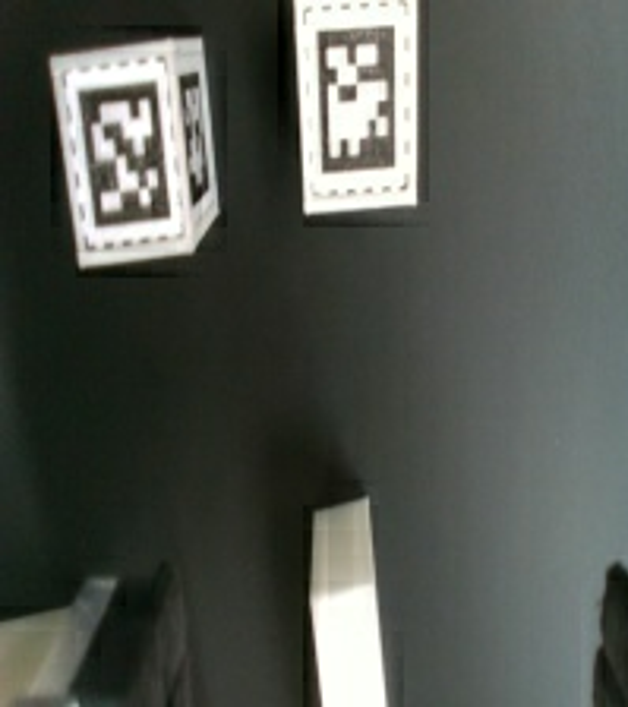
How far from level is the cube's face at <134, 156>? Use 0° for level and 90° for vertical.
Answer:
1 degree
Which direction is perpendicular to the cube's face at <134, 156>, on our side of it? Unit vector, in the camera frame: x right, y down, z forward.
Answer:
(-0.03, 0.33, -0.95)
